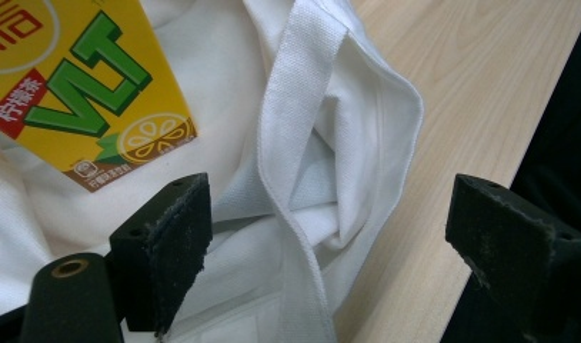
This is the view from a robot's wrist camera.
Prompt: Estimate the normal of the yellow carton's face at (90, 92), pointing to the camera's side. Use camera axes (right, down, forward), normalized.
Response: (0.56, 0.74, -0.37)

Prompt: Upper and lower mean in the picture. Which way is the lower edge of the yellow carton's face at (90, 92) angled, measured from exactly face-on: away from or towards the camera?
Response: away

